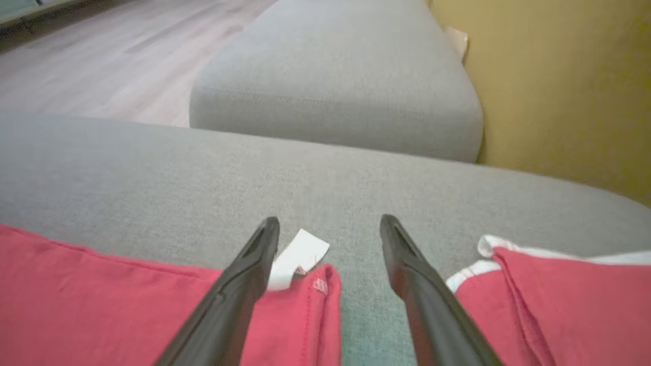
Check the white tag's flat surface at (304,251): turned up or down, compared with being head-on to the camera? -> Up
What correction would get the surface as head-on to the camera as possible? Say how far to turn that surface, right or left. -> Turn it left by 1 deg
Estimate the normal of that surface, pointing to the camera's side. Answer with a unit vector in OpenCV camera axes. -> [0.07, -0.76, -0.65]
